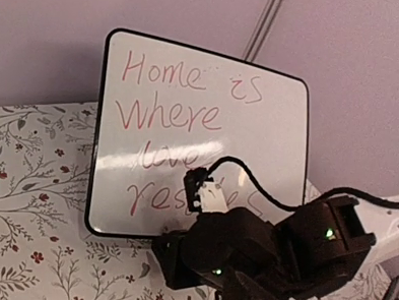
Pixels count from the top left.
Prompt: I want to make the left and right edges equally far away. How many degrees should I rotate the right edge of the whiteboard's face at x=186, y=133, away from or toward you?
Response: Turn it toward me by 30°

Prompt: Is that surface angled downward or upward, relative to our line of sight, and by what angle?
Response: Up by 5°

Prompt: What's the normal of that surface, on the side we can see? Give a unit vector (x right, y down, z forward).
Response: [0.53, -0.04, -0.85]

